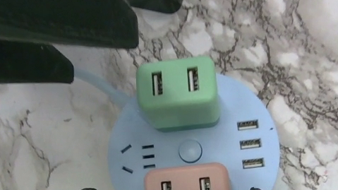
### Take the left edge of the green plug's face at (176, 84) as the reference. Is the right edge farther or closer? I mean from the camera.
closer

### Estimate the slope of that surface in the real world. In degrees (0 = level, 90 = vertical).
3°

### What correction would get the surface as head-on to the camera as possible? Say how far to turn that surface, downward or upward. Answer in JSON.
{"turn": "down", "degrees": 21}

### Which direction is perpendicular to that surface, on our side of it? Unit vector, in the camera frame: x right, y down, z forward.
x=-0.18, y=-0.32, z=-0.93

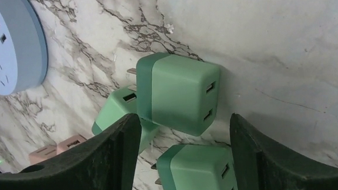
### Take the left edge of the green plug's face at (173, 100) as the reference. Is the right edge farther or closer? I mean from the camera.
closer

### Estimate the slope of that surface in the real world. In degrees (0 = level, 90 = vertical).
5°

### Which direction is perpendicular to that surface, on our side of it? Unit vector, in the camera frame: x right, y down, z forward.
x=-0.51, y=0.34, z=-0.79

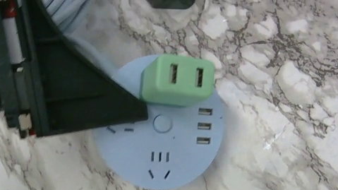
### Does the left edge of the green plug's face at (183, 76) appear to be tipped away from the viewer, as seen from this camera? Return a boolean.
false

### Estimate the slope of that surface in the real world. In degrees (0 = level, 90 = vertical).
40°

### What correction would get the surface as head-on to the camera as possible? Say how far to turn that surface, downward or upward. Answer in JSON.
{"turn": "down", "degrees": 11}

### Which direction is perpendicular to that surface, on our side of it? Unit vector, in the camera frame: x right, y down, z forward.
x=0.35, y=-0.12, z=-0.93

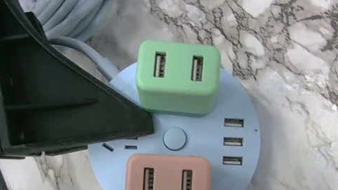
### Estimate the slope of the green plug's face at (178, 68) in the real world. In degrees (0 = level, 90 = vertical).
36°

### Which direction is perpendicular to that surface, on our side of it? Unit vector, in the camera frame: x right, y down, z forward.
x=0.00, y=-0.24, z=-0.97

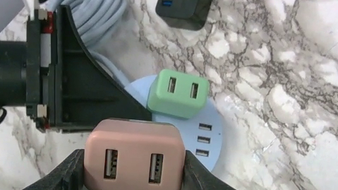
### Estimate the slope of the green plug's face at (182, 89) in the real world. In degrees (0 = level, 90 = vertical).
37°

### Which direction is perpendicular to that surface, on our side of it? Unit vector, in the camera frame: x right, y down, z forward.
x=0.24, y=-0.23, z=-0.94

